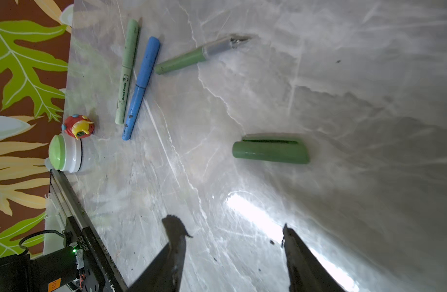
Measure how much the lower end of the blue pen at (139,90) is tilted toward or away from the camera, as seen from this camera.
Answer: 18° away
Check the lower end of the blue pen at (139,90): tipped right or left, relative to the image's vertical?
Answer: left
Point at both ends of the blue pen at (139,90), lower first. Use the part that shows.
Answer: (124,140) and (156,37)
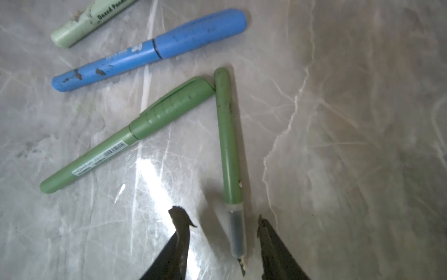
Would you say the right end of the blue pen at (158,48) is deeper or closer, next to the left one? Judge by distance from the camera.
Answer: closer
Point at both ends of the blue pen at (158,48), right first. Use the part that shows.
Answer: (245,15) and (54,87)
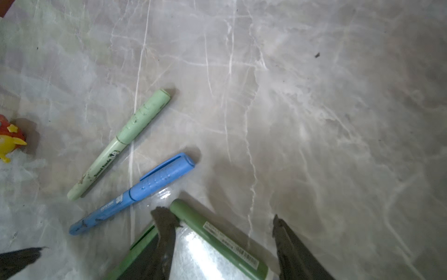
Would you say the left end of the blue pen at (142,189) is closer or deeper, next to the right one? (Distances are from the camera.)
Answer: deeper
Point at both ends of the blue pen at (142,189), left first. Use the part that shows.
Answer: (70,235) and (191,157)
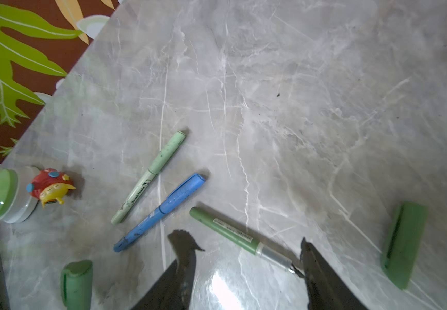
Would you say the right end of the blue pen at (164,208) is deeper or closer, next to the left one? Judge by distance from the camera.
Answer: closer
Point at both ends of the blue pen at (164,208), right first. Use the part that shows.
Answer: (201,175) and (115,252)
